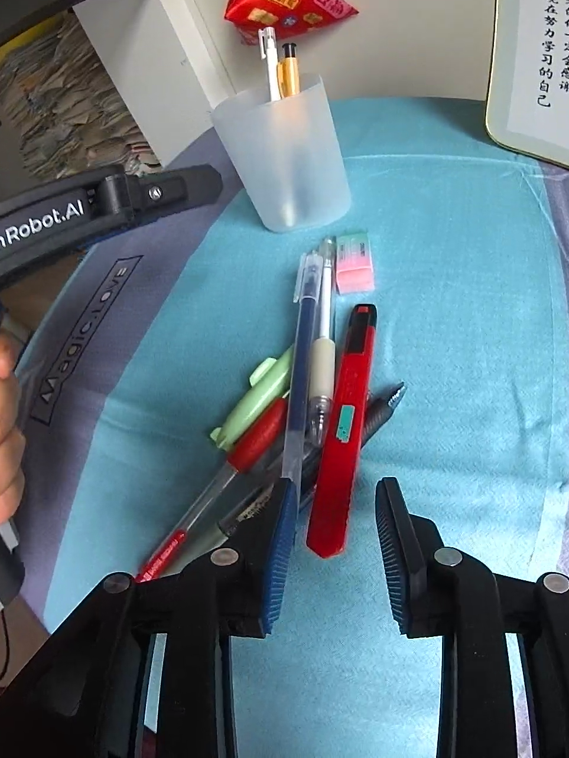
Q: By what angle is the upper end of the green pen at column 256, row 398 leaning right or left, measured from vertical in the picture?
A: 38° right
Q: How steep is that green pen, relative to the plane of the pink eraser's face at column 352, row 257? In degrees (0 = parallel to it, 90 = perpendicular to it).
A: 2°
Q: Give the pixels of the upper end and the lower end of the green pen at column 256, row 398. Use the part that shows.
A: column 295, row 349 and column 219, row 448
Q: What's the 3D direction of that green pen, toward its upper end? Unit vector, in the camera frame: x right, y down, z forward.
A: [0.61, -0.78, 0.13]
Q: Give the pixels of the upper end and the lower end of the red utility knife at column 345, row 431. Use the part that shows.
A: column 366, row 303 and column 323, row 557
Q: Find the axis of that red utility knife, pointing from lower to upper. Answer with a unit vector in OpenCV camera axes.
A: [0.23, -0.81, 0.53]
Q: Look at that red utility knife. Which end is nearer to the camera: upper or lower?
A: the lower end
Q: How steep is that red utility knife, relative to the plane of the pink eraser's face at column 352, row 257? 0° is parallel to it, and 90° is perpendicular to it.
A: 8°
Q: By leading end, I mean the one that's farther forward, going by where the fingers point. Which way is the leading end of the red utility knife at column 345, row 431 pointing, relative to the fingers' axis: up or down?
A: up
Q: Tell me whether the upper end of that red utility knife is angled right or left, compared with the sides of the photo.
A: right
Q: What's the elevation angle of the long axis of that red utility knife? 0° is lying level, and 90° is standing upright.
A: 8°
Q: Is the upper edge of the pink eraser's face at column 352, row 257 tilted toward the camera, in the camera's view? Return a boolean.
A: false
